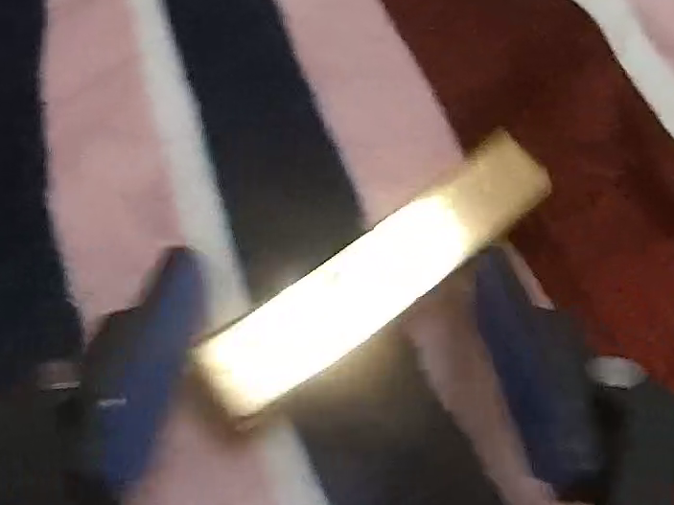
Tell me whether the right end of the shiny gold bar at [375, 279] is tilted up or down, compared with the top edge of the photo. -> Up.
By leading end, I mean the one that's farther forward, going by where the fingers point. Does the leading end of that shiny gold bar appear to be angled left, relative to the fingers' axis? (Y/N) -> N
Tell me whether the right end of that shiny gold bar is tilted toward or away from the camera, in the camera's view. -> Away from the camera.
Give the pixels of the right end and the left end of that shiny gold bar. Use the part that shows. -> [531, 154] and [212, 393]
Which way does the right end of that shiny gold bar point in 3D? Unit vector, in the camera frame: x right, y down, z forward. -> [0.77, -0.54, 0.34]
